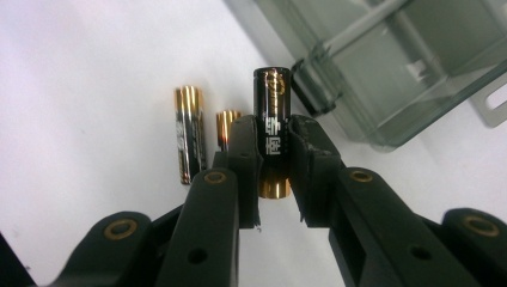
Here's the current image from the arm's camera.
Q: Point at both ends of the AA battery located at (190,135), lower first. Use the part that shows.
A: (194,183) and (186,86)
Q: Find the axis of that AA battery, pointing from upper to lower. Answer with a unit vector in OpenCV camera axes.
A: [0.07, 1.00, 0.04]
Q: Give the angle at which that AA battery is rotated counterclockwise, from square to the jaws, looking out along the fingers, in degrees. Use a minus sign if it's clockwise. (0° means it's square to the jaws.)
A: 5
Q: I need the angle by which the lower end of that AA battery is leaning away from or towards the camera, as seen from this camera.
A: 0°
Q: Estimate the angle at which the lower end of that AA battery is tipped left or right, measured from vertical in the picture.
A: Right by 5°
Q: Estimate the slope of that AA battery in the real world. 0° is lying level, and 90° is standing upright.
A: 1°
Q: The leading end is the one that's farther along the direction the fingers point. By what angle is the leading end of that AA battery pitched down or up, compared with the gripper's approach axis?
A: Up by 74°
